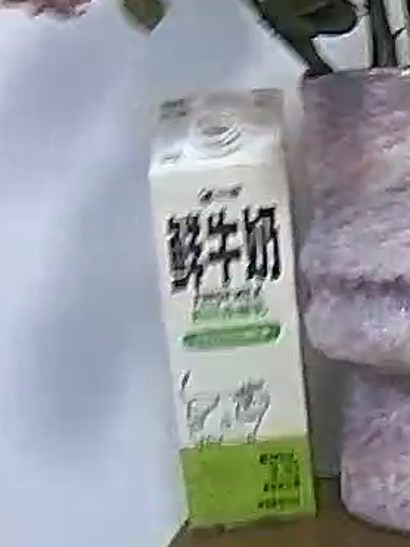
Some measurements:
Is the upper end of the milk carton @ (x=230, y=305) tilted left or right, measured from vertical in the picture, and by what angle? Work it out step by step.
Ends: upper (x=211, y=91); lower (x=259, y=520)
Result: 6 deg left
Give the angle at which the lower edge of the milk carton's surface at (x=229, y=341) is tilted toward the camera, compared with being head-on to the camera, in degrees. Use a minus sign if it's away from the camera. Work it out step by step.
Normal (right, down, forward): (-0.08, 0.17, -0.98)
Result: -13
